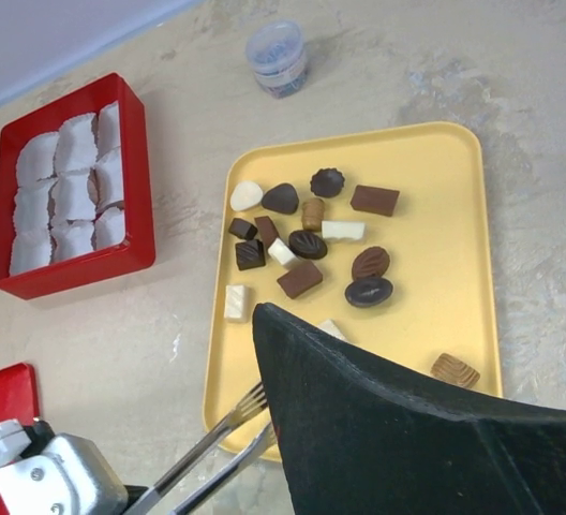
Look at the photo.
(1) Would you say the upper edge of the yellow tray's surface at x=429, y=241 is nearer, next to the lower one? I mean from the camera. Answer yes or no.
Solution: No
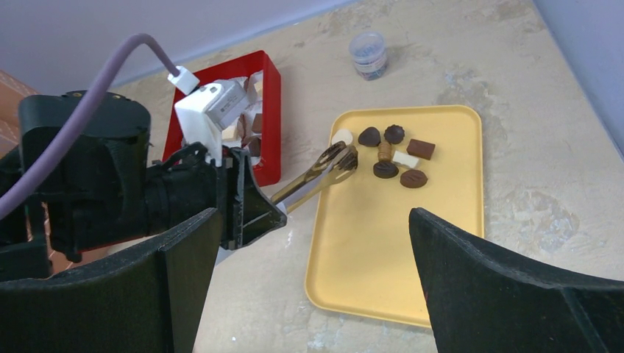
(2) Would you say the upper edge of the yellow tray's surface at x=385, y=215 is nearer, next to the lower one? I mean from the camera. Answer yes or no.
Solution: No
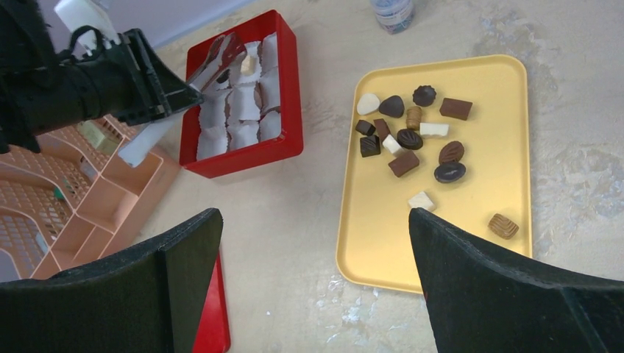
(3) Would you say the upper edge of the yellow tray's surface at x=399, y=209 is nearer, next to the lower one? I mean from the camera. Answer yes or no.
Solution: No
